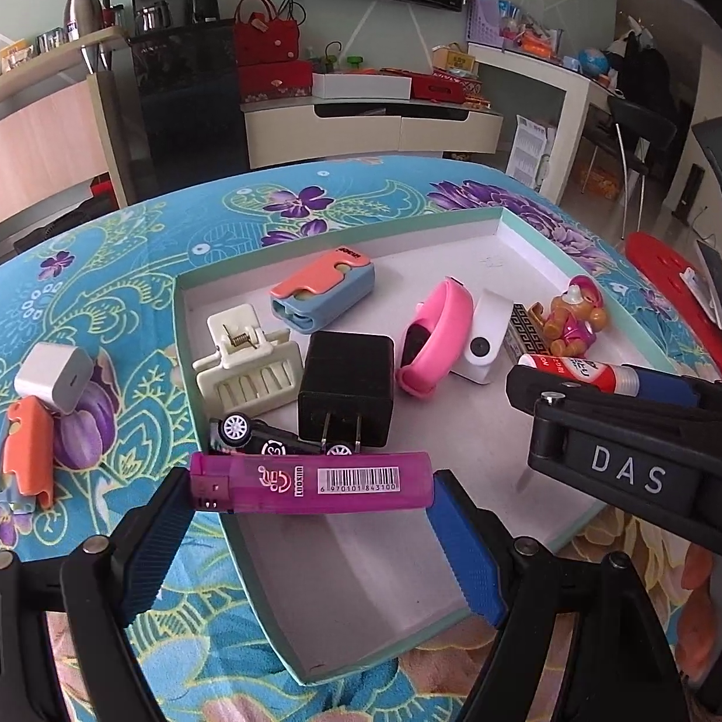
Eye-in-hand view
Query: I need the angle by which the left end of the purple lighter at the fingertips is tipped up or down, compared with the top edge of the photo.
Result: 0°
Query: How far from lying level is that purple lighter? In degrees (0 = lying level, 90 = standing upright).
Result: 3°
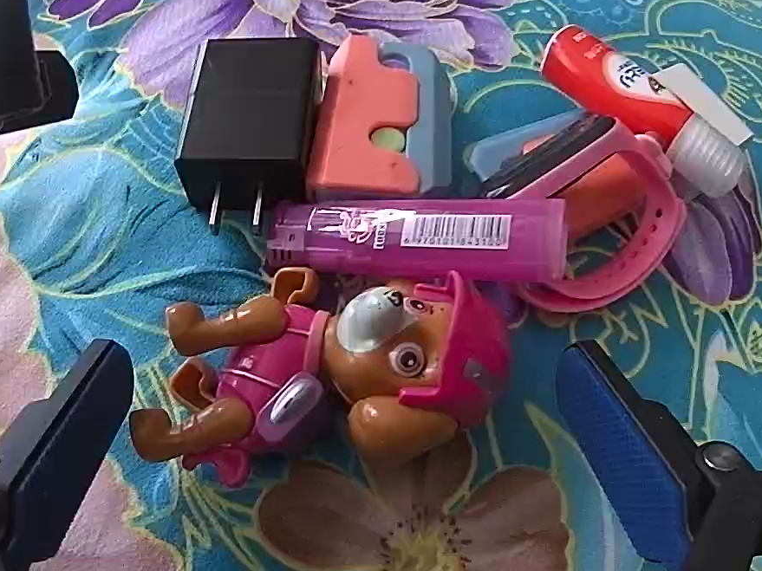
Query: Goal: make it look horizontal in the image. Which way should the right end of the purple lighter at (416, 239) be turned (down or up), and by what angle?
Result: turn it up by 1°
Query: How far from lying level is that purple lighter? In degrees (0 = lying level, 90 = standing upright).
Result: 24°
